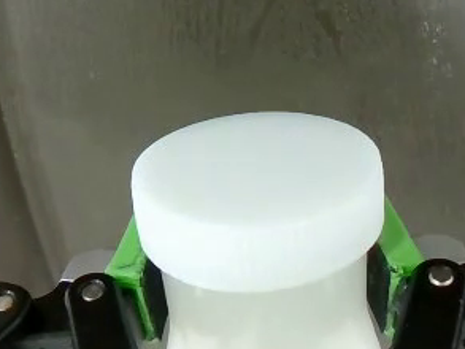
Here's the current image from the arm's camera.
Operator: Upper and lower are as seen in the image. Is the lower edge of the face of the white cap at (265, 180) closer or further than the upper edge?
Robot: Closer
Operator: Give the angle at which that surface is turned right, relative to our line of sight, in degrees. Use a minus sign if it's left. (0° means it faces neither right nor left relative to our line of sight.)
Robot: -8
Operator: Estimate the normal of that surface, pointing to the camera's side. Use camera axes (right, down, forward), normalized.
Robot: (-0.11, -0.80, -0.59)
